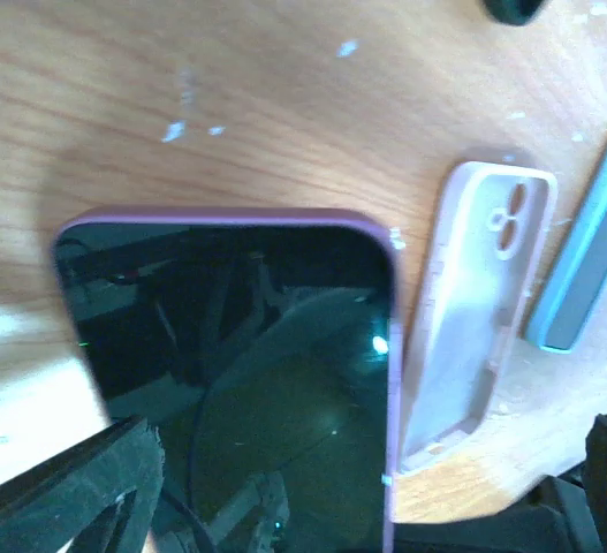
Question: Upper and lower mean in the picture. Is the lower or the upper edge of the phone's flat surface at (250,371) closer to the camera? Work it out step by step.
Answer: Normal (right, down, forward): (-0.14, 0.46, -0.88)
Result: the upper edge

